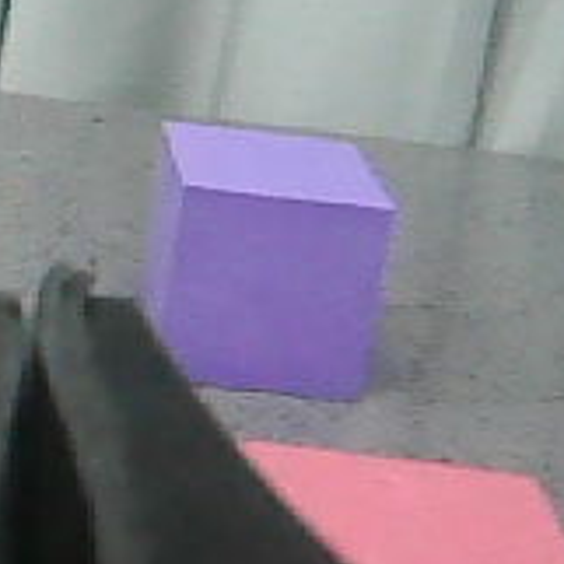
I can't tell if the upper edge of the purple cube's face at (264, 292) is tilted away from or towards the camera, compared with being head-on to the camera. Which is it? towards
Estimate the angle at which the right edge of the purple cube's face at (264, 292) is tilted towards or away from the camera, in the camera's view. away by 8 degrees
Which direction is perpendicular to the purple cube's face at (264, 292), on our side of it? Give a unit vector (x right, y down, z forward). x=0.14, y=0.39, z=-0.91
